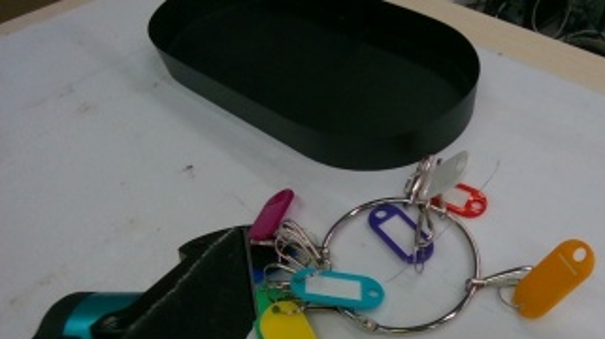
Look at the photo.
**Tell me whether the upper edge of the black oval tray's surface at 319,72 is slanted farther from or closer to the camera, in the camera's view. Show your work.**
Normal (right, down, forward): x=-0.22, y=-0.67, z=-0.71
Result: Farther from the camera

